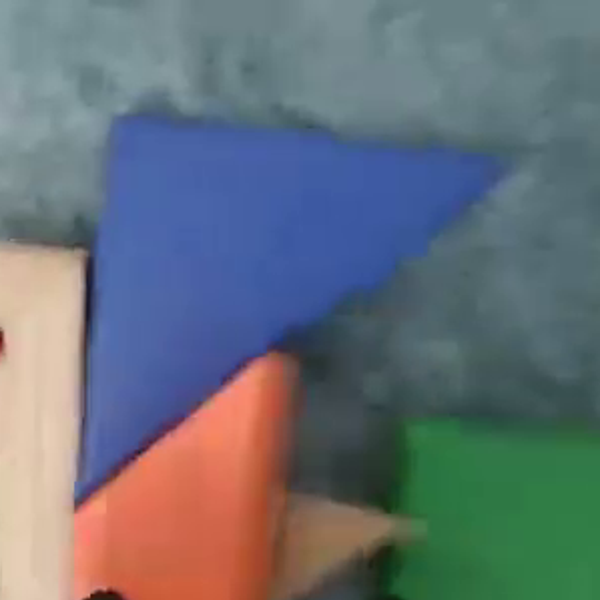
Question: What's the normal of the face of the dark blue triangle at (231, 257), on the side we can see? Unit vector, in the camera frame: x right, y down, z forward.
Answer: [0.14, 0.09, -0.99]

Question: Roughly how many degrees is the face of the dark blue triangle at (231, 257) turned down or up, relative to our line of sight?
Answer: Down by 3°.

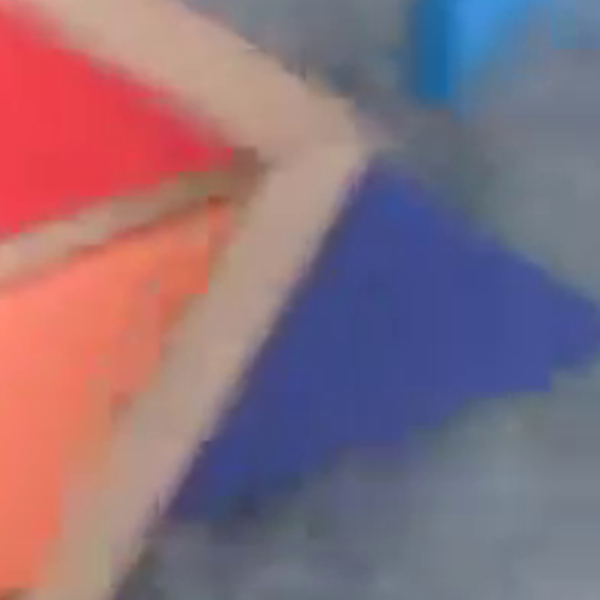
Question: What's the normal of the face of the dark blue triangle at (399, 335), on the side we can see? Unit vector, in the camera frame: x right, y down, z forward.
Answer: [0.59, 0.13, -0.80]

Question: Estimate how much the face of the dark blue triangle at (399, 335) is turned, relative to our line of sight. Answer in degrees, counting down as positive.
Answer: 11

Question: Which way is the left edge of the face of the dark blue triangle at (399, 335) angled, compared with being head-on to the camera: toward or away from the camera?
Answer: Toward the camera.

